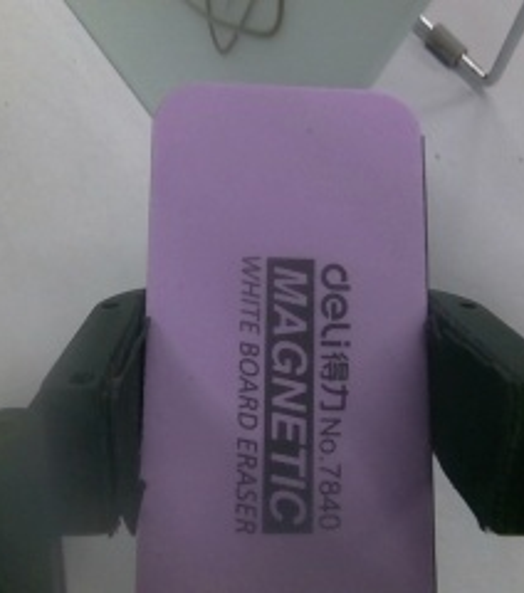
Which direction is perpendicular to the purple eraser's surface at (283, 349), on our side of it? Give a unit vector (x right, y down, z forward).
(0.09, -0.11, -0.99)
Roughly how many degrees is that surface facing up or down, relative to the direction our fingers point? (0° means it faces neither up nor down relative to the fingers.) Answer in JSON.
{"direction": "up", "degrees": 24}
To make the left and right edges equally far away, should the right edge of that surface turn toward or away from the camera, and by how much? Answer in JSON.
{"turn": "toward", "degrees": 7}
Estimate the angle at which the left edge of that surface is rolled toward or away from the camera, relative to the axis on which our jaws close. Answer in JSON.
{"direction": "toward", "degrees": 2}
